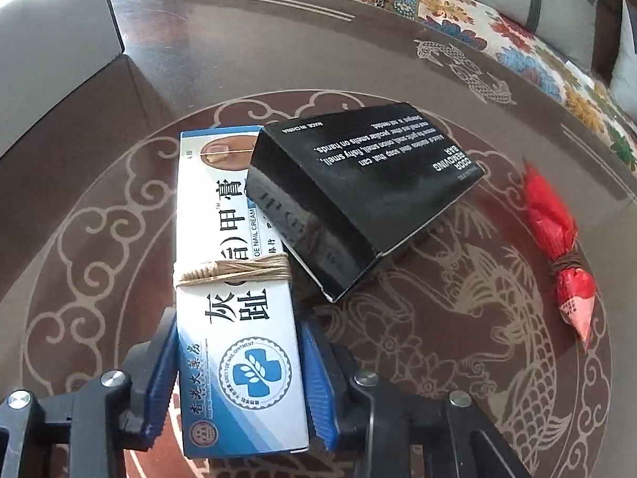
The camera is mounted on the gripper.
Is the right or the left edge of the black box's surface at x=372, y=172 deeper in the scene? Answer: The right edge.
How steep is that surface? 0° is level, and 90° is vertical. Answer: 14 degrees.
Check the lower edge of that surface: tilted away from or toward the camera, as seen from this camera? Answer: Toward the camera.
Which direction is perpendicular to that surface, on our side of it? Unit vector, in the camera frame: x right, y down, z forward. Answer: x=0.36, y=-0.57, z=-0.74
